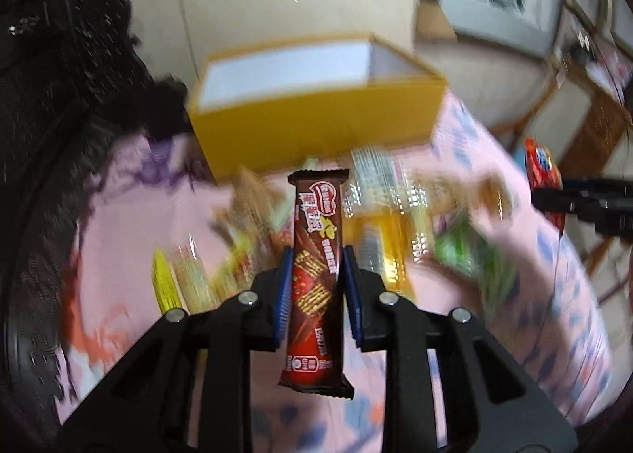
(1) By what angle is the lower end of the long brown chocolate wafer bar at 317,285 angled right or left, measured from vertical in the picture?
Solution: 2° left.
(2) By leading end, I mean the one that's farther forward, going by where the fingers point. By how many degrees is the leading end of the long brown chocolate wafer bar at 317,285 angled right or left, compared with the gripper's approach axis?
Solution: 3° right.
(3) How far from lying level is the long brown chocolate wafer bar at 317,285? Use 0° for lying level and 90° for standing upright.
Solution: 3°.
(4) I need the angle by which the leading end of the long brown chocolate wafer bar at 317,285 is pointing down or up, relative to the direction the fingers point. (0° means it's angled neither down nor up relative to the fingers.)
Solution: 37° up.
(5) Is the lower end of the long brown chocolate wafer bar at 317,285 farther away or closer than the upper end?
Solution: Closer.
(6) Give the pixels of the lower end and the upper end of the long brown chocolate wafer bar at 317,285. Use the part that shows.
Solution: 312,398 and 320,168
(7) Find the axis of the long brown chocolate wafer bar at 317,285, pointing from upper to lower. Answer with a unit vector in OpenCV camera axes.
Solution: (-0.03, 0.87, -0.49)
